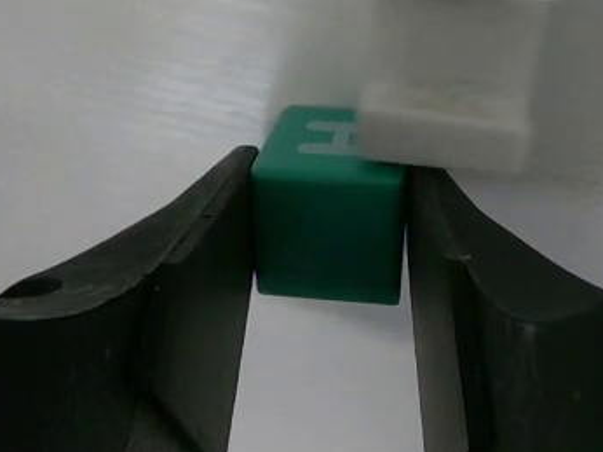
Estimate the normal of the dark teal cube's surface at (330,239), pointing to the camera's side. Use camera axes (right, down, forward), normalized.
x=-0.16, y=0.52, z=-0.84
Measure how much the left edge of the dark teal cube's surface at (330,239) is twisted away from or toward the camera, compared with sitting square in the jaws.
5 degrees away from the camera
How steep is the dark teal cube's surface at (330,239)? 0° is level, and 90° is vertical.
3 degrees
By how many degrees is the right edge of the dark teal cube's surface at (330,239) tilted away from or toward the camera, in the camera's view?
8 degrees toward the camera
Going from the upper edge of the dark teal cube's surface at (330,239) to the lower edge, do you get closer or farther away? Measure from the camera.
farther away
